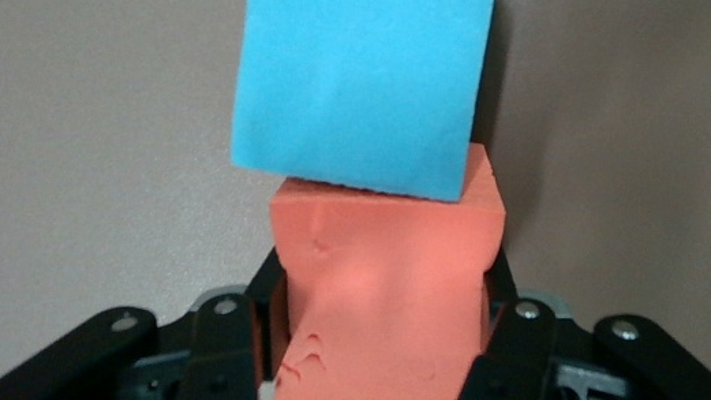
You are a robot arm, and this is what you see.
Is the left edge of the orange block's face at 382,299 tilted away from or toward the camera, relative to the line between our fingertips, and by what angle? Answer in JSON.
{"direction": "toward", "degrees": 1}

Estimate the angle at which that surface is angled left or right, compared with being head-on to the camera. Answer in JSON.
{"direction": "left", "degrees": 3}

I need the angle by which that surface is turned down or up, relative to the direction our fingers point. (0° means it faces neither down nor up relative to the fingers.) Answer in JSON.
{"direction": "down", "degrees": 3}

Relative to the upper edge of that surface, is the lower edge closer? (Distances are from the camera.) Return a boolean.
false

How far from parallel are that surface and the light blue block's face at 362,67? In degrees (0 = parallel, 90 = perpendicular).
2°

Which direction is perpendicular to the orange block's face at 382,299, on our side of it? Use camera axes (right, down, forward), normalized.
[-0.10, 0.36, -0.93]

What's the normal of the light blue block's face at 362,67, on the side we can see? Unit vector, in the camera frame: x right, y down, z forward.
[-0.15, 0.36, -0.92]

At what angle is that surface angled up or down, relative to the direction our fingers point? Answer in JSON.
{"direction": "down", "degrees": 3}

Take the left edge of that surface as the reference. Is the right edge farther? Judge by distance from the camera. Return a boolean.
false

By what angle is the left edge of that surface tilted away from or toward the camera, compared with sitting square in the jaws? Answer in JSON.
{"direction": "away", "degrees": 1}

